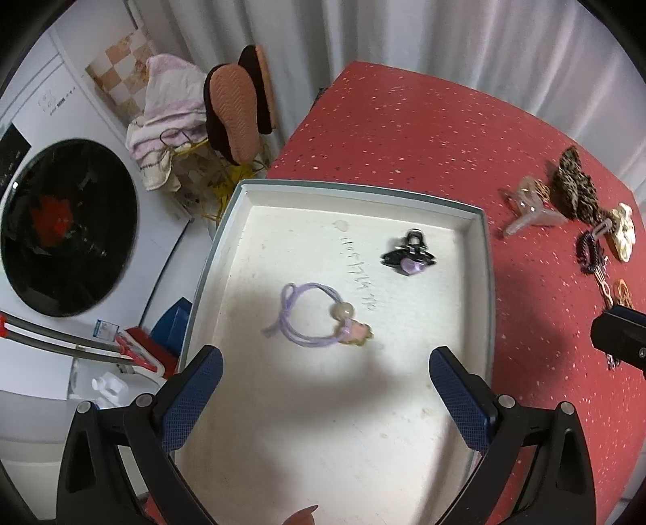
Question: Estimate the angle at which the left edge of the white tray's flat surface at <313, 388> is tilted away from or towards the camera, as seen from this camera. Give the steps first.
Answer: Normal (right, down, forward): (-0.10, -0.39, -0.92)
Result: 8° away from the camera.

